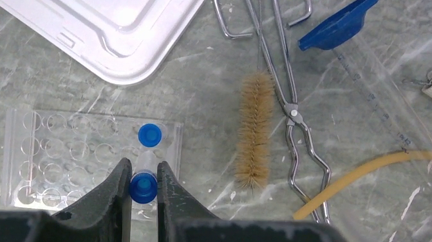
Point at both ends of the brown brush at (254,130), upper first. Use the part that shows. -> (258,72) and (250,188)
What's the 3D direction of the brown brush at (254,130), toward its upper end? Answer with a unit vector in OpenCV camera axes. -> x=0.06, y=-0.99, z=0.09
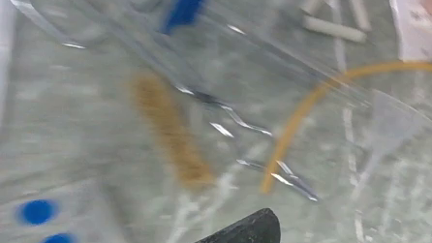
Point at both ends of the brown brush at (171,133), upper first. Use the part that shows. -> (141,74) and (200,189)
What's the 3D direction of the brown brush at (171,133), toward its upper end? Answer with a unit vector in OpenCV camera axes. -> x=-0.40, y=-0.92, z=0.02
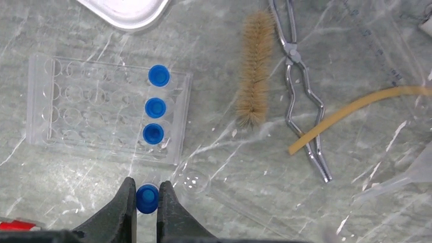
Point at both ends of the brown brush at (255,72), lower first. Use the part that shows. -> (248,126) and (262,10)
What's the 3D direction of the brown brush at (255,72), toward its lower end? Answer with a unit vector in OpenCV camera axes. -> x=-0.09, y=0.99, z=0.05
